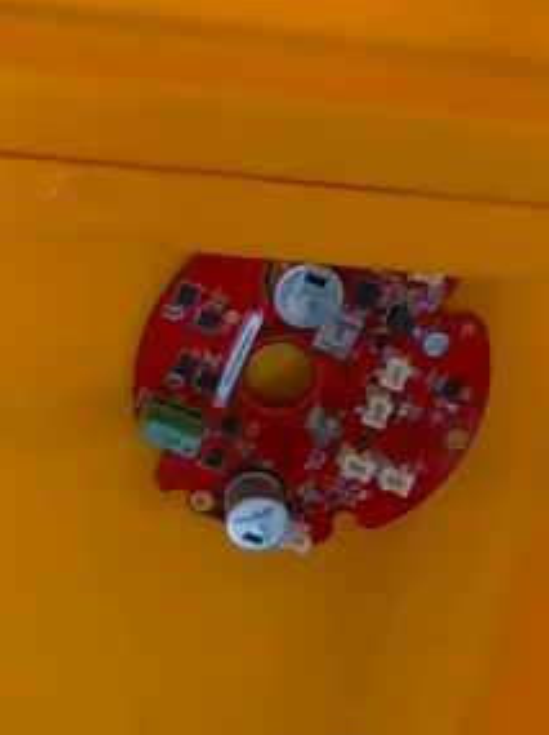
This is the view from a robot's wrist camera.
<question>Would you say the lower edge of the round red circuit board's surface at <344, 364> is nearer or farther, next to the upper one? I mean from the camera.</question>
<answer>farther</answer>
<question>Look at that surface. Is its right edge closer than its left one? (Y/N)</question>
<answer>N</answer>
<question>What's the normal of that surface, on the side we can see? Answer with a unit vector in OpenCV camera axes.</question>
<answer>(0.10, 0.37, -0.92)</answer>
